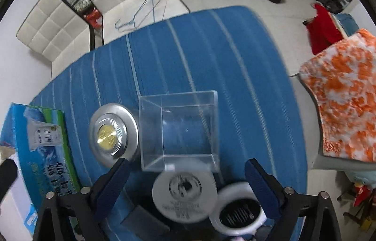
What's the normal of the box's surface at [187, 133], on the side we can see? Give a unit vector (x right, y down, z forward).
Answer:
(-0.11, -0.05, -0.99)
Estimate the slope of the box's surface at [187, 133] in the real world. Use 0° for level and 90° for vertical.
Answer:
0°
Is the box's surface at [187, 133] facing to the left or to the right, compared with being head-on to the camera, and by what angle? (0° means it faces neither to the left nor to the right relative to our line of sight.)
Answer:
6° to the left
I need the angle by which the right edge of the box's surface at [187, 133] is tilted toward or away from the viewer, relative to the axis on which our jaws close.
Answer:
7° toward the viewer
